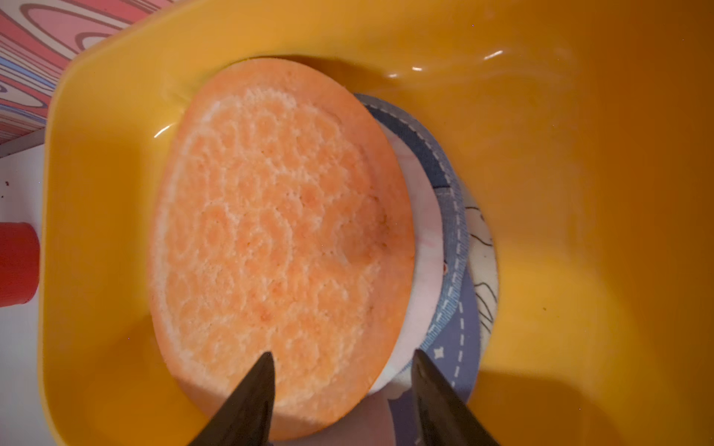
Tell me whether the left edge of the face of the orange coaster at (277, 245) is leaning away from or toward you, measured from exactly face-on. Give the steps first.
Normal (right, down, forward): [-0.34, -0.02, -0.94]
Result: Away
